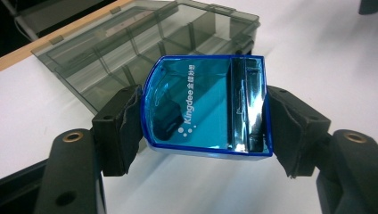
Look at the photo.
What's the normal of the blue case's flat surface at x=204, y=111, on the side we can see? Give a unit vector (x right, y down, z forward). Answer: x=-0.10, y=-0.36, z=-0.93
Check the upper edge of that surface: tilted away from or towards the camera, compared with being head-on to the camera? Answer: Away
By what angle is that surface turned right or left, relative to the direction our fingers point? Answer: 7 degrees left
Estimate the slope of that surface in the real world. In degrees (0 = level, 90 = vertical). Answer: 19 degrees
